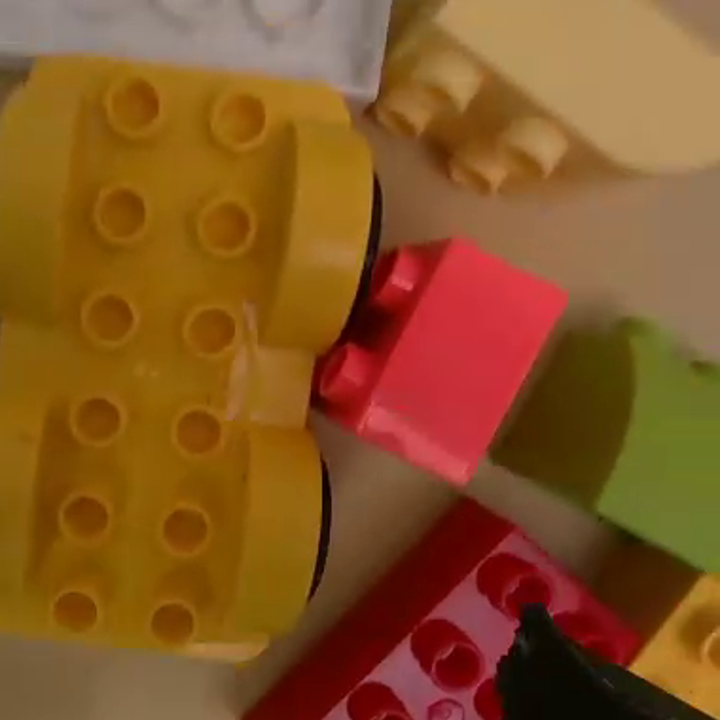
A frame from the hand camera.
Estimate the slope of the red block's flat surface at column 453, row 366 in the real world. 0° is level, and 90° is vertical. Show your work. Normal (right, down, forward): (0.26, 0.06, -0.96)
Up: (0.28, 0.09, -0.96)
Result: 2°.
